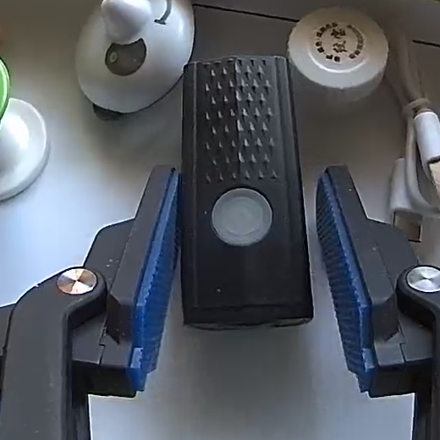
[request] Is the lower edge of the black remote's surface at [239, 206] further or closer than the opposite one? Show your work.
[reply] Normal (right, down, forward): (-0.07, -0.30, -0.95)
Result: Closer.
